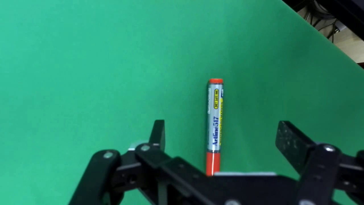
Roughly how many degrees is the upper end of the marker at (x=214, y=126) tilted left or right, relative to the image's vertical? 1° right
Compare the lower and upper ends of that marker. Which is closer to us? upper
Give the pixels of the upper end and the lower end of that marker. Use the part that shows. (x=215, y=78) and (x=213, y=176)
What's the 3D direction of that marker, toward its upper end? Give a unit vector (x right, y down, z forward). [0.00, -0.99, -0.10]
